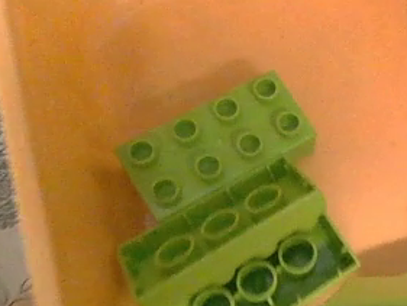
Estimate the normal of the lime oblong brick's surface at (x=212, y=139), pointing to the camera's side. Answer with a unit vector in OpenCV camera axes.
x=-0.12, y=-0.35, z=-0.93

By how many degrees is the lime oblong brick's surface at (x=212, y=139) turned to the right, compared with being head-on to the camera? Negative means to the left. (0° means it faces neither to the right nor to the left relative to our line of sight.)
-7

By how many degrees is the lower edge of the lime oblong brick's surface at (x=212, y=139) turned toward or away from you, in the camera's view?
22° toward

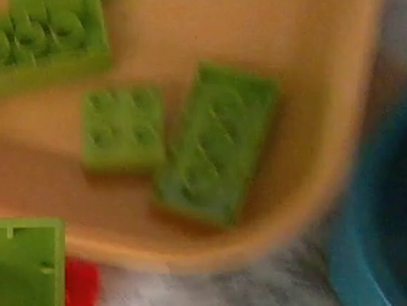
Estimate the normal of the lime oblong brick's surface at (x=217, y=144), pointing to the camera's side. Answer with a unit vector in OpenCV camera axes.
x=0.12, y=-0.40, z=-0.91

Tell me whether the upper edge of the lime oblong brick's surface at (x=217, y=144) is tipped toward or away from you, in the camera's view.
away

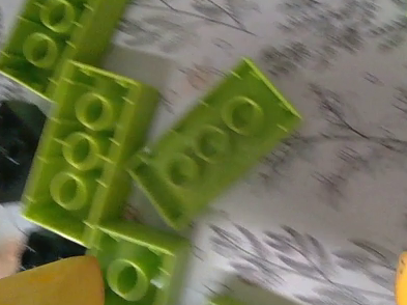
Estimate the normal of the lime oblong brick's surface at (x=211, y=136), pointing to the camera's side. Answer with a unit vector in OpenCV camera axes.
x=-0.31, y=0.00, z=-0.95

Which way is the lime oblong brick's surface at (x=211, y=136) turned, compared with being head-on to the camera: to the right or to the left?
left

